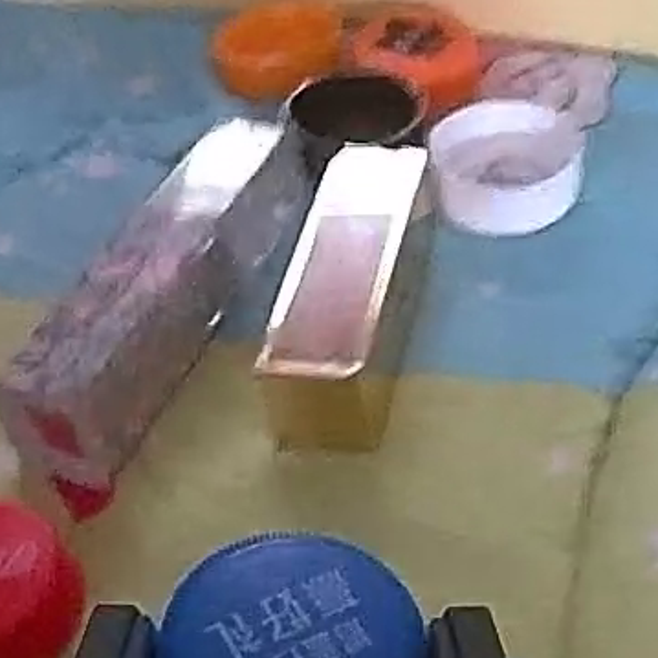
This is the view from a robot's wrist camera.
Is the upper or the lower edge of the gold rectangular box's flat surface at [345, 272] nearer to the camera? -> the lower edge
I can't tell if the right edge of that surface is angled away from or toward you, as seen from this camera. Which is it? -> toward me
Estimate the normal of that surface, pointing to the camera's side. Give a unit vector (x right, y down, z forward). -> x=-0.14, y=-0.73, z=-0.67
